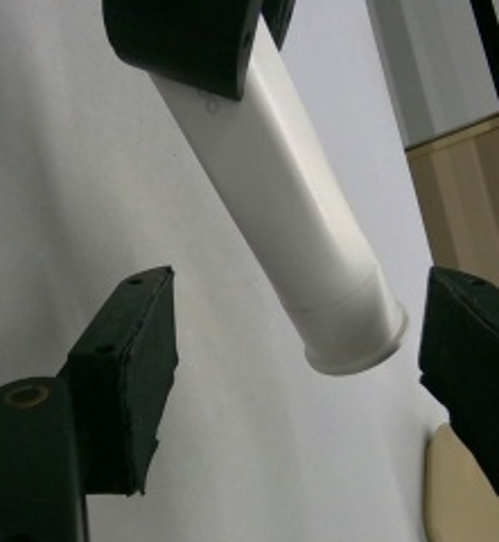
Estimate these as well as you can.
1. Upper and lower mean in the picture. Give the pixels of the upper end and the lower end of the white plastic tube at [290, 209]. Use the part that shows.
[203, 45] and [372, 365]
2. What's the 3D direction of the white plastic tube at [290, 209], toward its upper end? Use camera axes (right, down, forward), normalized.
[-0.48, -0.82, -0.30]
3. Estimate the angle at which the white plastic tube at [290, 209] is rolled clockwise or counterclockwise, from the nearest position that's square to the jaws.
29° counterclockwise
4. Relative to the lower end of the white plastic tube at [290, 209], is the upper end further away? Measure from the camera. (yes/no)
no
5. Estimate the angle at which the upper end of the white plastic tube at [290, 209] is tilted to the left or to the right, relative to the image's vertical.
28° to the left
